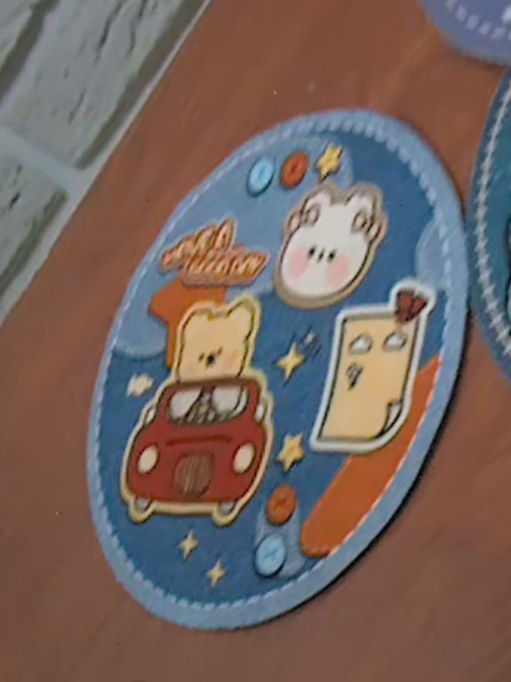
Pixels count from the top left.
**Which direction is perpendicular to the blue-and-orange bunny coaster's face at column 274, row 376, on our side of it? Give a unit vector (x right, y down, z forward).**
(-0.74, -0.38, -0.56)

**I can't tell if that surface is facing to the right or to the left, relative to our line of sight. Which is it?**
To the left.

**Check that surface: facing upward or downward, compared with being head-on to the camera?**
Upward.

